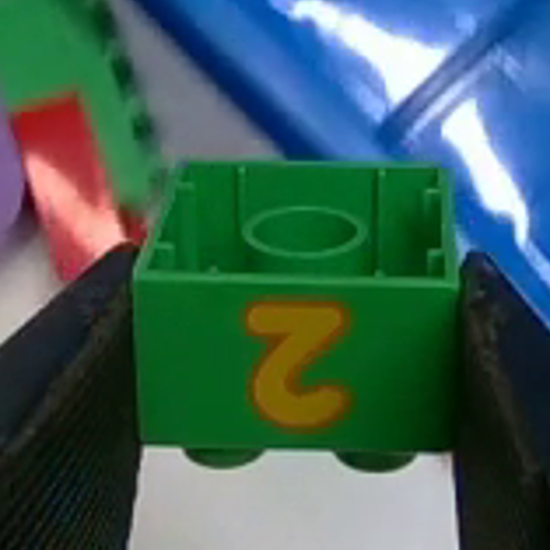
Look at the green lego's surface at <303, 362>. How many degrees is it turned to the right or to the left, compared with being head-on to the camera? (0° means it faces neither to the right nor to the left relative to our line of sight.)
left by 3 degrees
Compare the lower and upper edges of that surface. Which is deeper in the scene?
lower
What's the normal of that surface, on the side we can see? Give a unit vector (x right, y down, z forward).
x=-0.06, y=0.33, z=-0.94
